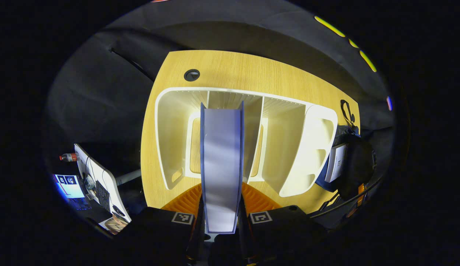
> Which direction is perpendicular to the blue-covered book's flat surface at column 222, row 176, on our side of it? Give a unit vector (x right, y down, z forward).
[0.05, -0.02, -1.00]
